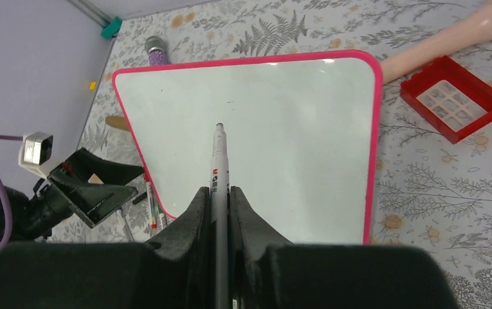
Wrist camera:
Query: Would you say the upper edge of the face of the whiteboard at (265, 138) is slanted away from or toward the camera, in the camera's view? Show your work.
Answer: Normal (right, down, forward): [-0.45, 0.51, -0.73]
Result: toward
